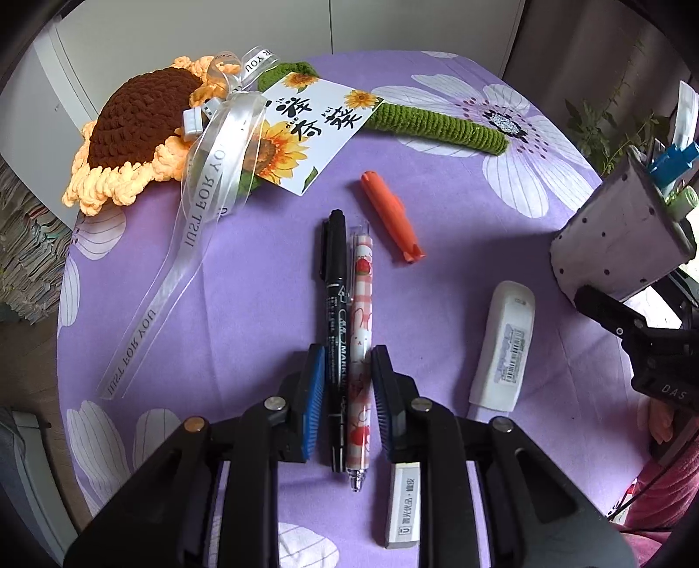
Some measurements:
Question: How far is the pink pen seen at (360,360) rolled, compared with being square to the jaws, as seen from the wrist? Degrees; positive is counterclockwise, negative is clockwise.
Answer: -2

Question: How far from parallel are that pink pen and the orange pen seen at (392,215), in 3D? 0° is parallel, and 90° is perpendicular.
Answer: 23°

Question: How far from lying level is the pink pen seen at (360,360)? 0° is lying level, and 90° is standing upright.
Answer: 2°

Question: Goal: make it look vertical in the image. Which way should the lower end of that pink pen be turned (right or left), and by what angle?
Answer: turn it right by 2°

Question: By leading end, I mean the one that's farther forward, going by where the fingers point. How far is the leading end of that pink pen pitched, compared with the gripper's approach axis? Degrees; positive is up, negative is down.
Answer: 55

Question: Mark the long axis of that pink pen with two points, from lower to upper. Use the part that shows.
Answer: (355,491) and (363,226)

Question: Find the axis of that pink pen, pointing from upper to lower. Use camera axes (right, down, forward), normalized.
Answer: x=-0.03, y=0.94, z=-0.34

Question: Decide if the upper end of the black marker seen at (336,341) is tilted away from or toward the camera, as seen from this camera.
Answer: away from the camera

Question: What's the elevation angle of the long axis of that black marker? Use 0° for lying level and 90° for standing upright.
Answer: 2°

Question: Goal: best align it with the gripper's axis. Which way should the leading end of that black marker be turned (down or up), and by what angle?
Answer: turn it down by 54°

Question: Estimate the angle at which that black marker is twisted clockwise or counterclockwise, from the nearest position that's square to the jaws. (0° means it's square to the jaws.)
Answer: counterclockwise by 2°

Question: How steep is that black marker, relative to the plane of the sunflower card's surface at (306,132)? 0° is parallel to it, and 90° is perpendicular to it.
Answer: 7°

